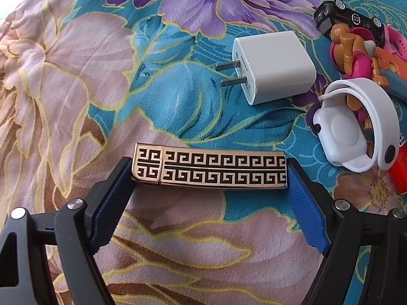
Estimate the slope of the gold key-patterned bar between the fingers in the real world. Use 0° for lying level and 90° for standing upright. 1 deg
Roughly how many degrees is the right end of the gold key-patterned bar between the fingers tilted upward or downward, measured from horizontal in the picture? down by 4 deg
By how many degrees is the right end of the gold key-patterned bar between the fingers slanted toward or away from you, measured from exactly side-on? away by 3 deg
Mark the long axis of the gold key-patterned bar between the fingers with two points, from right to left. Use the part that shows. [287, 171] and [133, 160]
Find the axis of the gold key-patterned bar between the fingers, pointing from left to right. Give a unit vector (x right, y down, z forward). (1.00, 0.08, 0.01)
